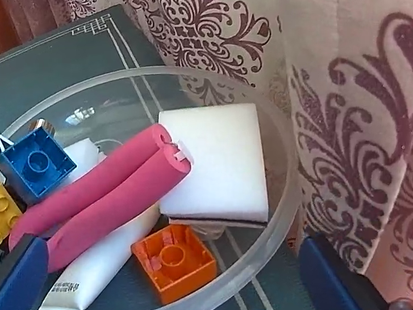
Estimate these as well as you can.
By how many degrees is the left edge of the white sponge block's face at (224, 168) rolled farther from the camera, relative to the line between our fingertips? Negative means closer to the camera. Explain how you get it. Normal (right, down, forward): (-0.02, -0.38, -0.92)
Line between the fingertips: (1.00, 0.00, 0.10)
Result: 7
